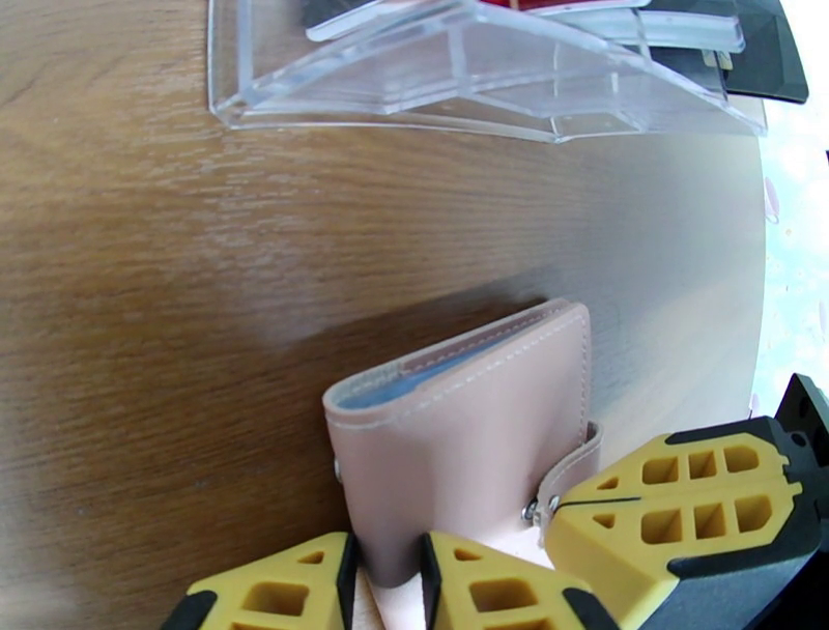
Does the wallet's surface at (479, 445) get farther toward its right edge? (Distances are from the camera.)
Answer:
yes
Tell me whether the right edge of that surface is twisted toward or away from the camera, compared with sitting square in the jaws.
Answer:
away from the camera
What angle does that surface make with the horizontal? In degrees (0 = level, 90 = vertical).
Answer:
2°
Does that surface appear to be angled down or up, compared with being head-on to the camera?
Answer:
down
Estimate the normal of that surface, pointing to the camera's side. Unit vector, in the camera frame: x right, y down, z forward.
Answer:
(0.60, 0.12, -0.79)
